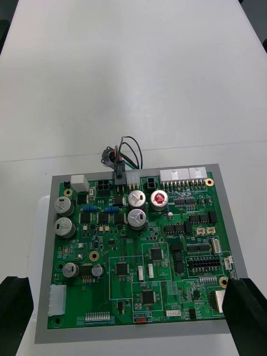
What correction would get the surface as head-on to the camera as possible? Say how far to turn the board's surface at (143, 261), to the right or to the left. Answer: turn it right by 1 degree
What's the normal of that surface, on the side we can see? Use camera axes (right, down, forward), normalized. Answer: (-0.05, -0.43, -0.90)
